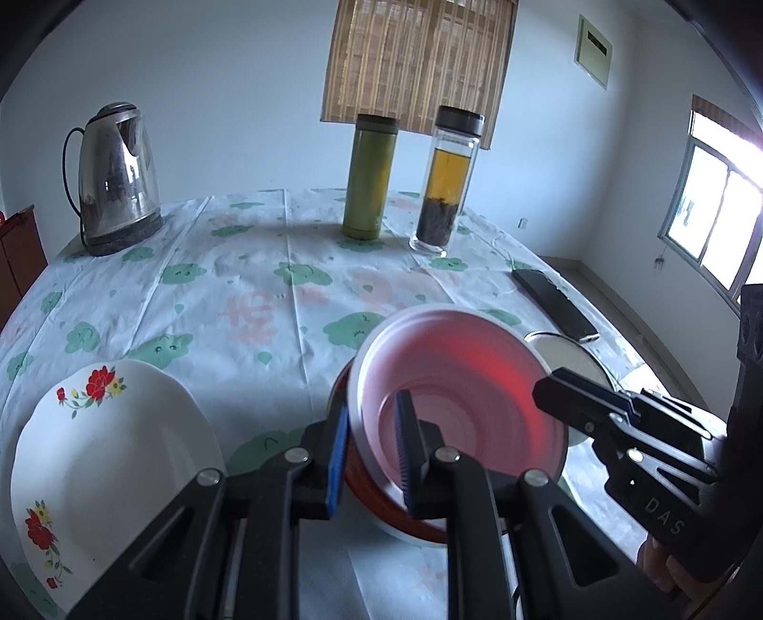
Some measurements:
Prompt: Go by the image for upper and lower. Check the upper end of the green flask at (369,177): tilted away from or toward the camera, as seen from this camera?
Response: toward

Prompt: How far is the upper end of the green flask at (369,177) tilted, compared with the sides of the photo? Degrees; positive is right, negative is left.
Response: 8

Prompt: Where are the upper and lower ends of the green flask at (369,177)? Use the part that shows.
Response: (378,115) and (360,240)

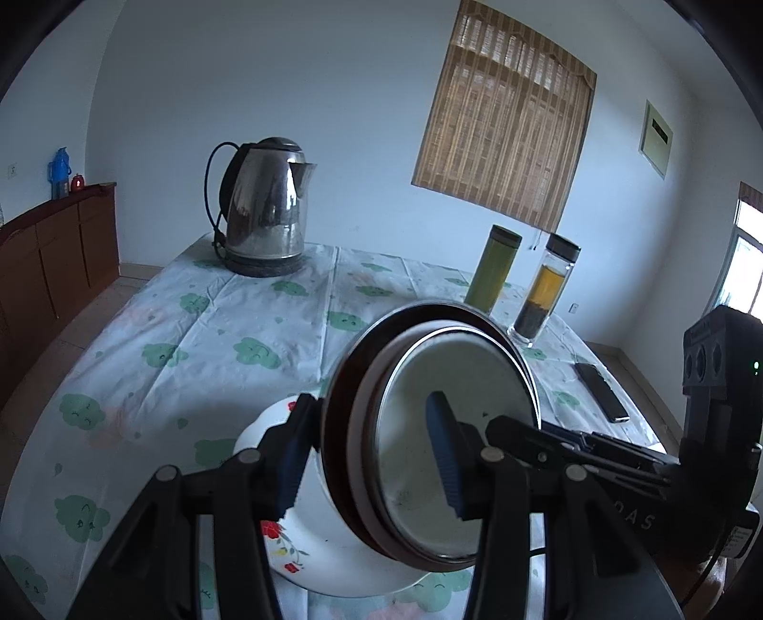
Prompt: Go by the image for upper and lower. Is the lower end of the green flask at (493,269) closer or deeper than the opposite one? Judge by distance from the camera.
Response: deeper

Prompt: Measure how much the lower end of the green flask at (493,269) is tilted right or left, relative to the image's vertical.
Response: 21° left

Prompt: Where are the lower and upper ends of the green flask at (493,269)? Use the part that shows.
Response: (476,309) and (508,229)

